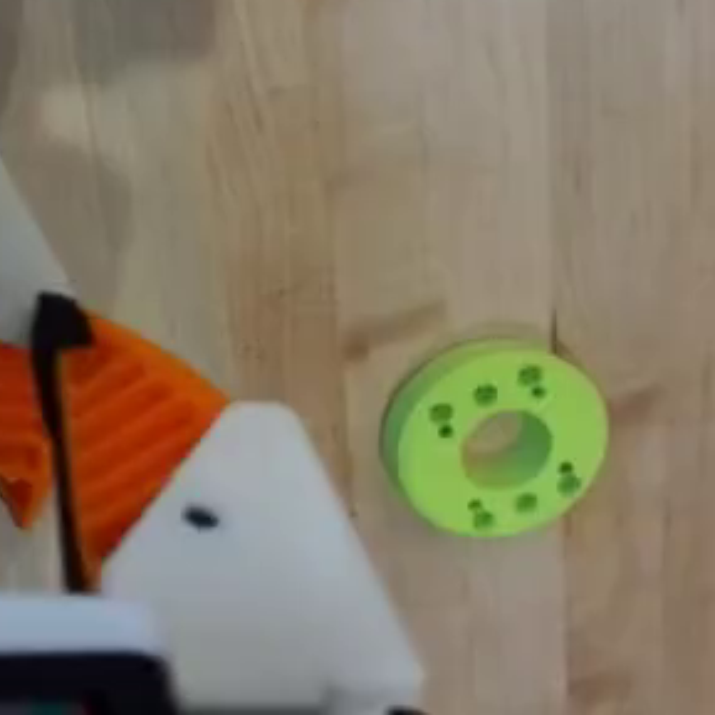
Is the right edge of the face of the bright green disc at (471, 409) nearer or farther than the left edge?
Farther
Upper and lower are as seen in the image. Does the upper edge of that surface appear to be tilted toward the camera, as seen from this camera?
Yep
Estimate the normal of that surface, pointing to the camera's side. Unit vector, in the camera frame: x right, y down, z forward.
x=0.39, y=0.35, z=-0.85
